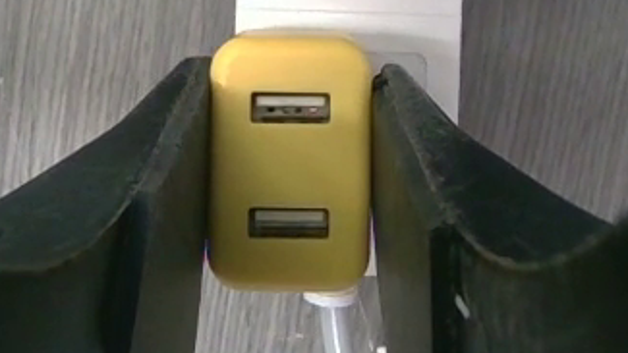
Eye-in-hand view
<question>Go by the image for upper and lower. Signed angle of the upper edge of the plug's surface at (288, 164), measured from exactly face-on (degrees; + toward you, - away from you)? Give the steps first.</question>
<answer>Normal (right, down, forward): x=0.05, y=0.16, z=-0.99
Result: 8</answer>
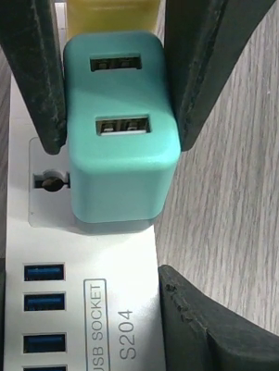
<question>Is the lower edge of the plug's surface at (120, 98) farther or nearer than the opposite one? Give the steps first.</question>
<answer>Normal (right, down, forward): x=0.12, y=-0.40, z=-0.91
Result: nearer</answer>
